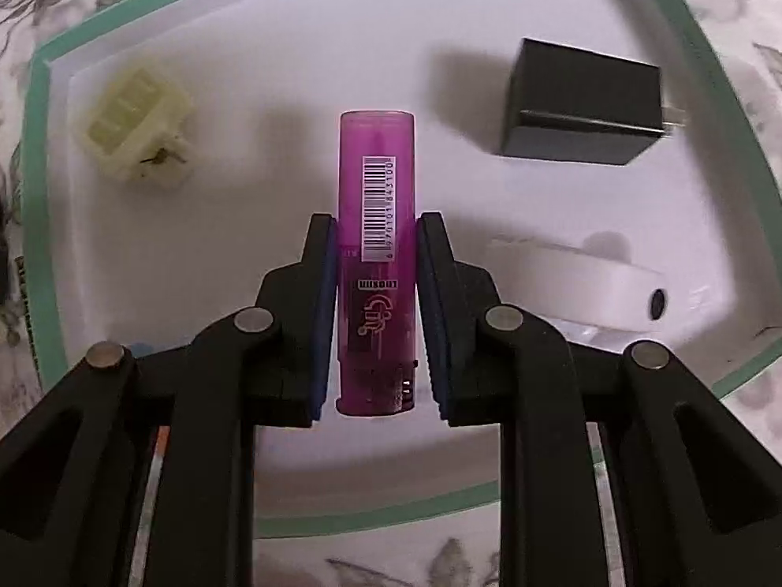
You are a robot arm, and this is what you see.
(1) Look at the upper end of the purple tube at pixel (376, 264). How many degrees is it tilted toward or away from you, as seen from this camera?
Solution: 7° toward
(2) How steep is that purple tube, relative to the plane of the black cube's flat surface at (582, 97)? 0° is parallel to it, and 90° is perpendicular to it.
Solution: 7°
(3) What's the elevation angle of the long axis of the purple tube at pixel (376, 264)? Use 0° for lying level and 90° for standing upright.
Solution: 9°
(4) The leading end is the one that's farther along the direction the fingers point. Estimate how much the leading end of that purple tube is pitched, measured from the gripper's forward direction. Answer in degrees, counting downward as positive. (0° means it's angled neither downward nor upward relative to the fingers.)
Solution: -62
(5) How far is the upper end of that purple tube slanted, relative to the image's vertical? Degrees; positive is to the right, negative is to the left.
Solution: 2
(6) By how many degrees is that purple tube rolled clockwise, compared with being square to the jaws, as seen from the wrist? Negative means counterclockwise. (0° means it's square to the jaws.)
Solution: 2
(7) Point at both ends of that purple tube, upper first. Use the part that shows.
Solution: (381, 111) and (371, 416)
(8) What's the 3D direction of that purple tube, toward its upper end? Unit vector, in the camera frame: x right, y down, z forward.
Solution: [0.03, -0.99, -0.17]
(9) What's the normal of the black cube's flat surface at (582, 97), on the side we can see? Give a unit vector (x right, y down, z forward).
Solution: [-0.03, 0.04, -1.00]
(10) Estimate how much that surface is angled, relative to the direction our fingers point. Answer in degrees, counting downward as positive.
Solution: -35
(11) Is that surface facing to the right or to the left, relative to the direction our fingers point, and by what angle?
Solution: 5° left
